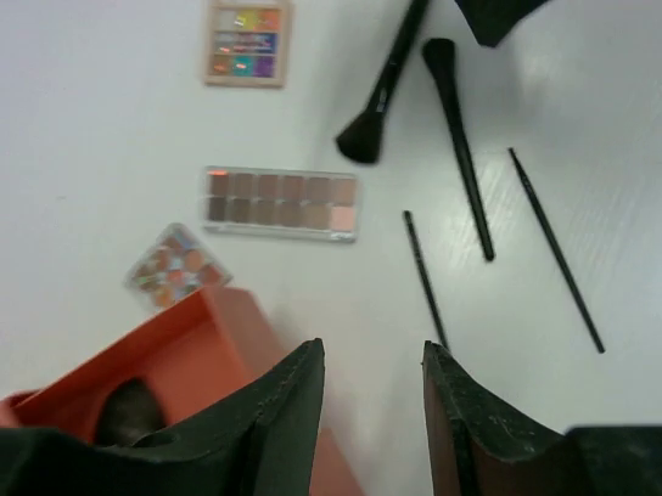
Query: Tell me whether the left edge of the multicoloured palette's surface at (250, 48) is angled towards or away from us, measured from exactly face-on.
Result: away
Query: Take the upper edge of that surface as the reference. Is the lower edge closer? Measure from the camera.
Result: yes
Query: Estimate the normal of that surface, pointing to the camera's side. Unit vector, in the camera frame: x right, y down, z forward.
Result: [-0.30, -0.09, -0.95]
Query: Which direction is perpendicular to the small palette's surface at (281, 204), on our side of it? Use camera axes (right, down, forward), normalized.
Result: [-0.29, -0.08, -0.95]
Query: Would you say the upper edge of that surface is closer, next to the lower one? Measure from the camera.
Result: no
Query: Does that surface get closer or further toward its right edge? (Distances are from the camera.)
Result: closer
